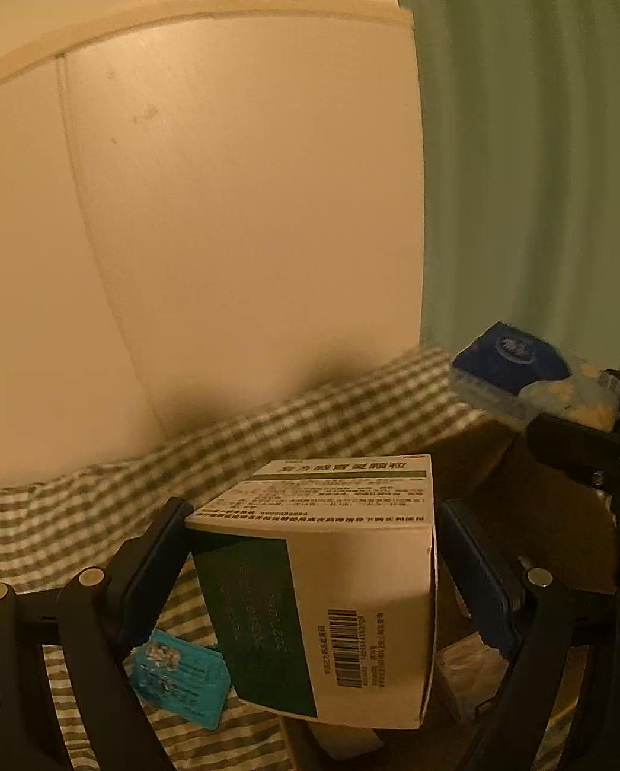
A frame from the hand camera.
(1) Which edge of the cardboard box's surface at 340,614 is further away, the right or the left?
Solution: left
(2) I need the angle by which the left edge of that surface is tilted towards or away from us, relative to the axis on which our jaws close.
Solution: away by 18 degrees
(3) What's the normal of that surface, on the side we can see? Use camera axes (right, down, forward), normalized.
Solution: (-0.31, 0.04, -0.95)
